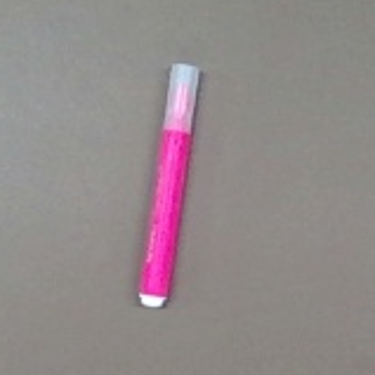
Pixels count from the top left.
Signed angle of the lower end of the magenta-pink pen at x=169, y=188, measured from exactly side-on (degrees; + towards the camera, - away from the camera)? 5
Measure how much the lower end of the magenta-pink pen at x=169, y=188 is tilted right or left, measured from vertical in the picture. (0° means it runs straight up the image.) left by 8 degrees
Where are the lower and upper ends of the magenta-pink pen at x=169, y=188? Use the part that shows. x=152, y=306 and x=186, y=64
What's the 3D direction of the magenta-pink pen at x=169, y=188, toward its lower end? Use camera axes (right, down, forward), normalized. (-0.14, 0.99, -0.08)
